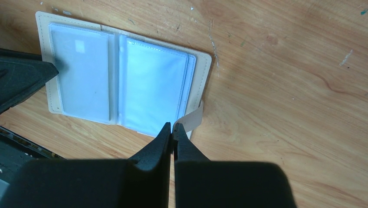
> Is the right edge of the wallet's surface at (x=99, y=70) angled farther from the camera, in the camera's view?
no
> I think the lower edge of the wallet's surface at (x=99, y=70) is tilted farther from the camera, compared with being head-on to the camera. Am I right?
yes
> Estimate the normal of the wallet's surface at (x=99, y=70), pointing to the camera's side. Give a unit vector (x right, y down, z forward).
[-0.16, 0.43, -0.89]
